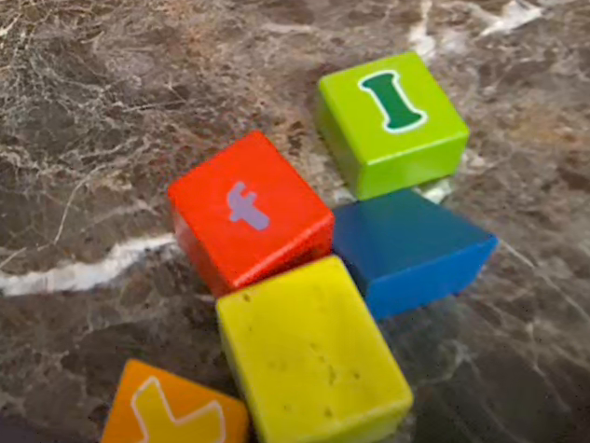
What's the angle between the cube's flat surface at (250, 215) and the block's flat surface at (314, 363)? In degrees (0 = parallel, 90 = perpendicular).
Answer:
3°
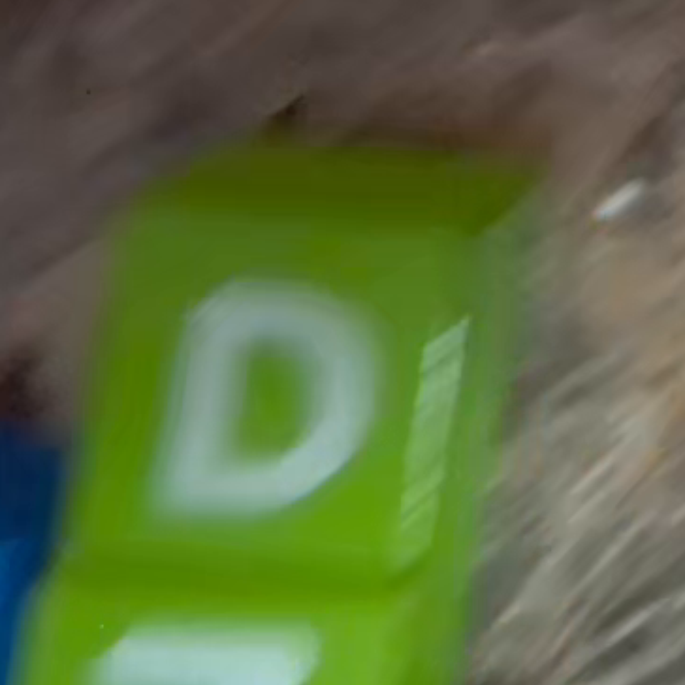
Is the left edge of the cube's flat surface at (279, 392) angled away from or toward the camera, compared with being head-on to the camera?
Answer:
Away from the camera
